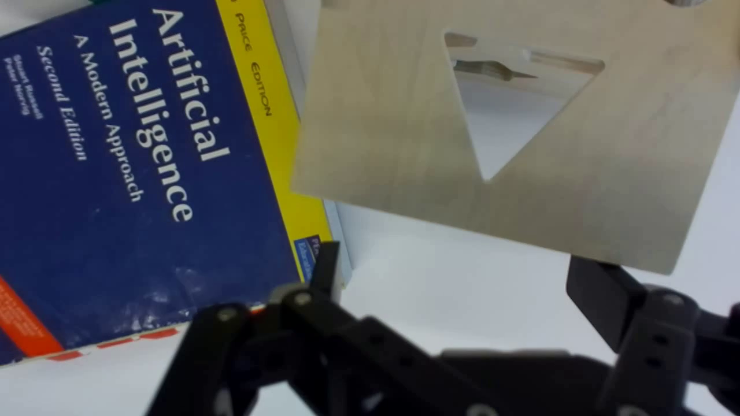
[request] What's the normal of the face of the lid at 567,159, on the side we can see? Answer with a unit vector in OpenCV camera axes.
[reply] x=-0.10, y=0.17, z=-0.98
